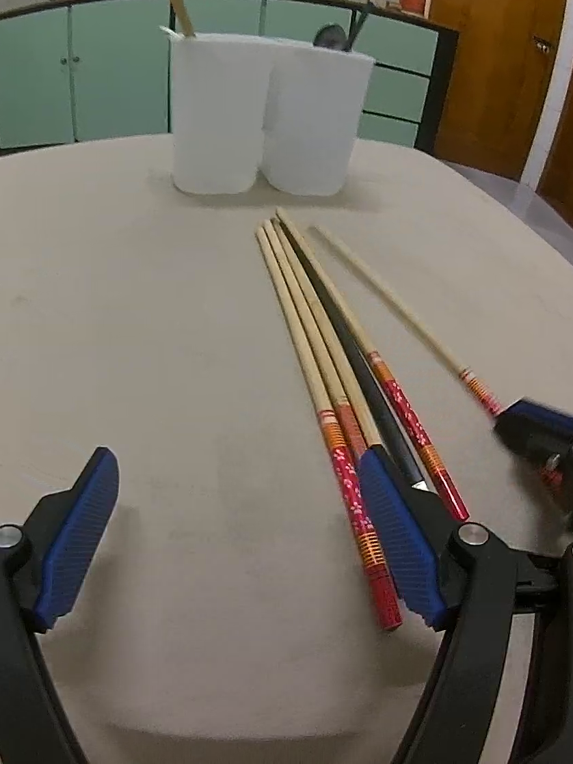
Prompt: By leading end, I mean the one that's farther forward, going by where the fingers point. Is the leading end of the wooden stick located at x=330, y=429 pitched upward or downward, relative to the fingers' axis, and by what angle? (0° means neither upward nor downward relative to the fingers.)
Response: 29° up.

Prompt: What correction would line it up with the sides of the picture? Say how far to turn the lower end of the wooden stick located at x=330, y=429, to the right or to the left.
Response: Turn it 18° left.

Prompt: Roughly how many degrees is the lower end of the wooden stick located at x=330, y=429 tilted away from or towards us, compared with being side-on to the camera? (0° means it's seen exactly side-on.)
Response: 41° towards.

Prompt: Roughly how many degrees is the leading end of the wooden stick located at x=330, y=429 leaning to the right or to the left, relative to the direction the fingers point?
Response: 9° left.

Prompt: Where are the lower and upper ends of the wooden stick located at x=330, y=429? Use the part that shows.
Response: x=391, y=630 and x=258, y=229

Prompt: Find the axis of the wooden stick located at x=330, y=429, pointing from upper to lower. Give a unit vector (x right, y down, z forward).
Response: [0.22, 0.75, -0.62]

